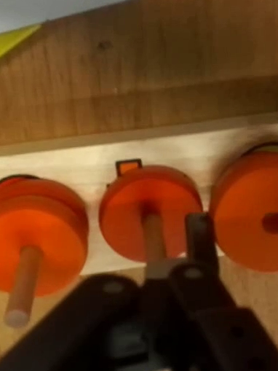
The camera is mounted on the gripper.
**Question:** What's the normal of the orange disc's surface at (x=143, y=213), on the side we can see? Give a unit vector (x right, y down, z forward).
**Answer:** (0.00, 0.47, -0.88)

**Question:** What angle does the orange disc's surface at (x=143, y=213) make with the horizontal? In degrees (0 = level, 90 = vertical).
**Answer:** 2 degrees.

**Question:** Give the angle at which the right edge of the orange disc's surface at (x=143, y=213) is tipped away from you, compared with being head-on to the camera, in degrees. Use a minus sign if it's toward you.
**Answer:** 1

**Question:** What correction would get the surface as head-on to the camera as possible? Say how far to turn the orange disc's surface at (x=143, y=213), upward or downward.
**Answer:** Turn it upward by 31 degrees.

